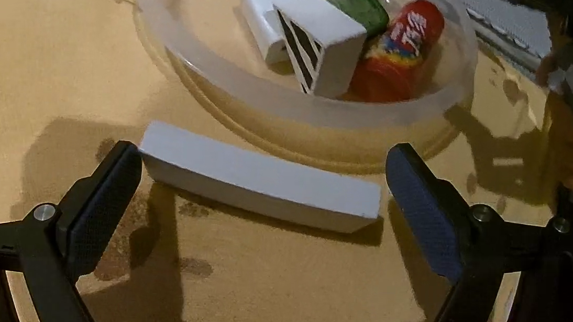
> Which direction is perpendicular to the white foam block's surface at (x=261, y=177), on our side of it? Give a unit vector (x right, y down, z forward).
(0.20, -0.37, -0.91)
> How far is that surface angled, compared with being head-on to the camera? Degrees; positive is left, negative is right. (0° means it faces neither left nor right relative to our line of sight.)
-8
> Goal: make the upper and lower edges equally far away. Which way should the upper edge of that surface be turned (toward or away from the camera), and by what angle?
turn it 19 degrees toward the camera
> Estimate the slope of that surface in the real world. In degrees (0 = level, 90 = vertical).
2 degrees
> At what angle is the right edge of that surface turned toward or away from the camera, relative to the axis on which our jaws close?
7 degrees away
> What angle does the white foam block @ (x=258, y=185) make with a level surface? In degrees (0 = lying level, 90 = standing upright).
0 degrees
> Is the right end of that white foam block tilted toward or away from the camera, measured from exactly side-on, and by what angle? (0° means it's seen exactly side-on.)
3 degrees away
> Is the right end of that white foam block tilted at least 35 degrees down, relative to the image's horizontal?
no
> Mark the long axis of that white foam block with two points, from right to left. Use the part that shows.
(x=379, y=215) and (x=141, y=142)
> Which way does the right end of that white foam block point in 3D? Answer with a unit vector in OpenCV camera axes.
(0.95, 0.29, 0.10)
